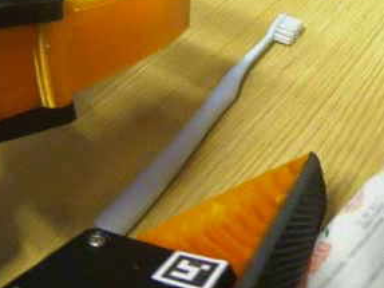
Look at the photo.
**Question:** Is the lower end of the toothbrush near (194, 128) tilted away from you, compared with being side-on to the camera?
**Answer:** No

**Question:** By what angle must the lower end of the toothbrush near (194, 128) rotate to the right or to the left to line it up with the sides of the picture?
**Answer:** Turn it to the right by 39°

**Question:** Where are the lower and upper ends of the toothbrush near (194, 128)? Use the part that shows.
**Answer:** (110, 241) and (292, 15)

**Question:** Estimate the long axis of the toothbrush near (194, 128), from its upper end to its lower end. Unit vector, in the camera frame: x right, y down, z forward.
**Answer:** [-0.56, 0.77, -0.30]

